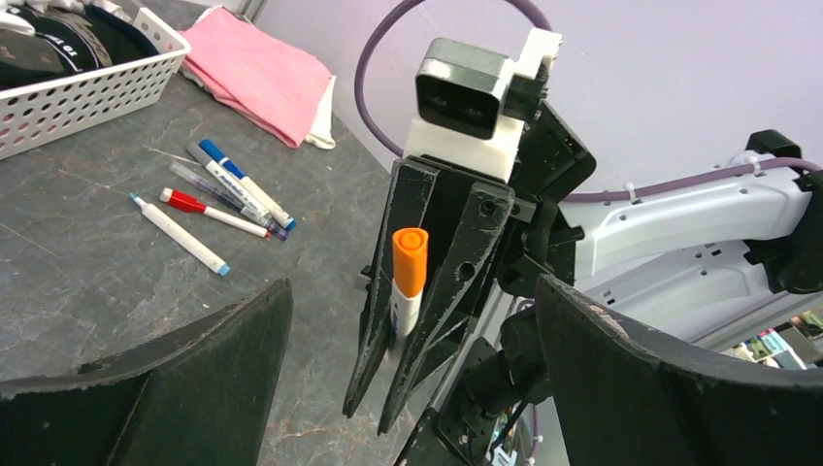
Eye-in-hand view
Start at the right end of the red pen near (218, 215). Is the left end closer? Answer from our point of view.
Yes.
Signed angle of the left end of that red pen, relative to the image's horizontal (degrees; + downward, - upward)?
-21
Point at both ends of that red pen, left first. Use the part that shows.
(161, 193) and (269, 235)
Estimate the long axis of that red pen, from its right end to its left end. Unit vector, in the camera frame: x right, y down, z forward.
[-0.72, -0.36, -0.59]
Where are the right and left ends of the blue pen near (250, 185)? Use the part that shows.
(293, 227) and (202, 140)
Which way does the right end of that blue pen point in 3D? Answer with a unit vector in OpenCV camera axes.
[0.72, 0.70, 0.04]
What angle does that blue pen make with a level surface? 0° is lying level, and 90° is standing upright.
1°.
